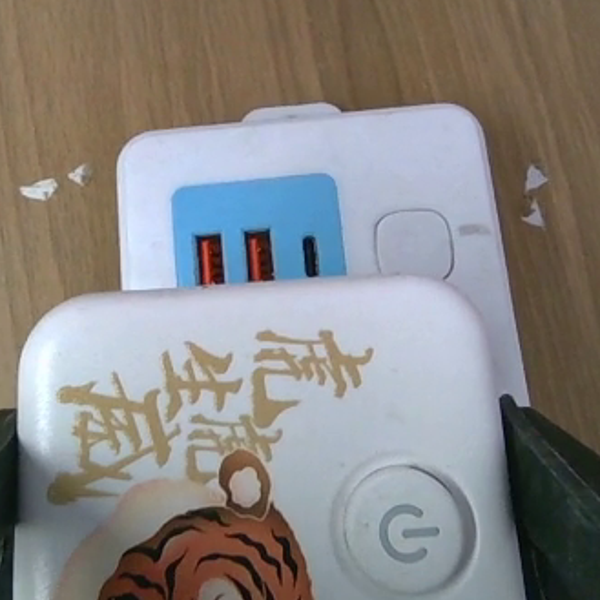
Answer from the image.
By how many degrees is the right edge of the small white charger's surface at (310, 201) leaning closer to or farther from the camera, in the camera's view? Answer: Farther by 2 degrees
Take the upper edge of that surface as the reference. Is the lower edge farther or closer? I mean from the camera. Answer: Closer
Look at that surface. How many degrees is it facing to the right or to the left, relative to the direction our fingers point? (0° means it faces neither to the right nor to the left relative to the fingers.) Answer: Left by 1 degree
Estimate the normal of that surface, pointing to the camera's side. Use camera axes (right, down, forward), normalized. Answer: x=0.02, y=-0.12, z=-0.99
